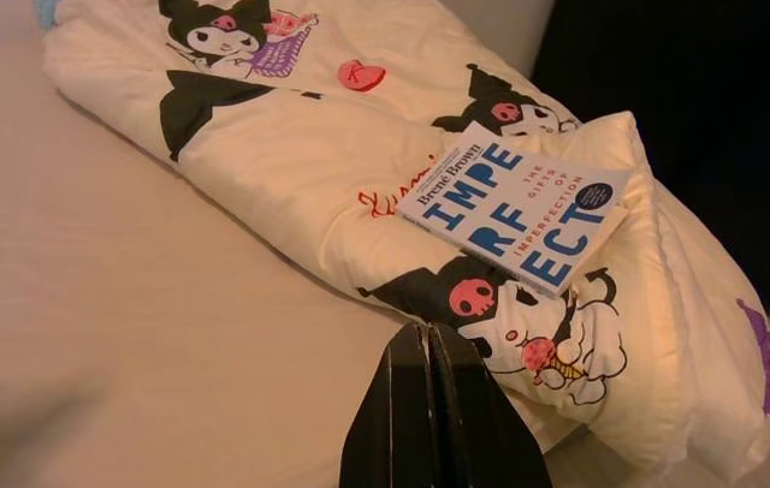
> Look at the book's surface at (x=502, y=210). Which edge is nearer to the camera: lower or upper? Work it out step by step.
Normal (right, down, forward): (-0.21, -0.64, -0.74)
Result: The lower edge.
